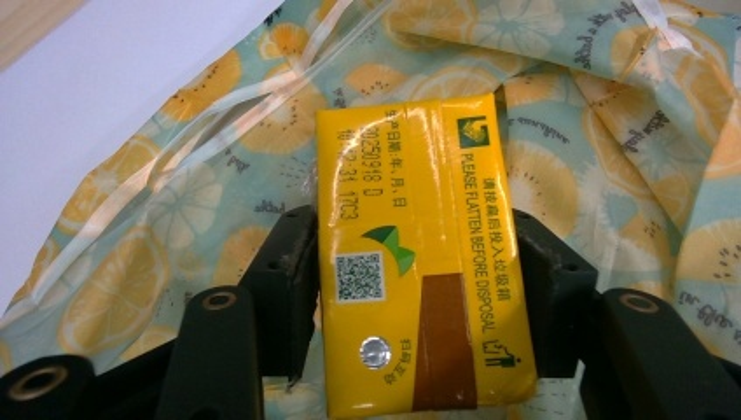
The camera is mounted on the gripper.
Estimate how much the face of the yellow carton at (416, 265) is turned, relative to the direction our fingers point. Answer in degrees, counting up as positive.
32
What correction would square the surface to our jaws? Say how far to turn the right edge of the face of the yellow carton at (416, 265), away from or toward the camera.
Turn it 2 degrees away from the camera
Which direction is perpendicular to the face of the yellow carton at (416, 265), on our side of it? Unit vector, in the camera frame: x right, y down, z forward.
[-0.03, -0.24, -0.97]
